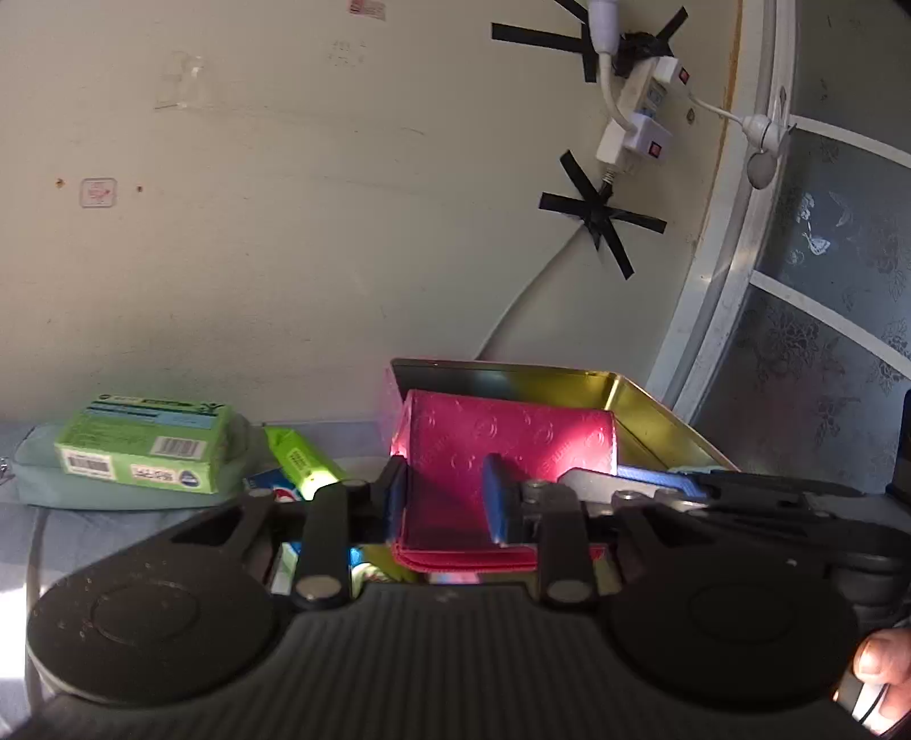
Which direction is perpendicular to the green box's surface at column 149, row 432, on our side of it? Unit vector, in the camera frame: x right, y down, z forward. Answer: x=0.18, y=-0.91, z=-0.38
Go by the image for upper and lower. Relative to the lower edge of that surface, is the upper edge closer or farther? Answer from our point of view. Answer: farther
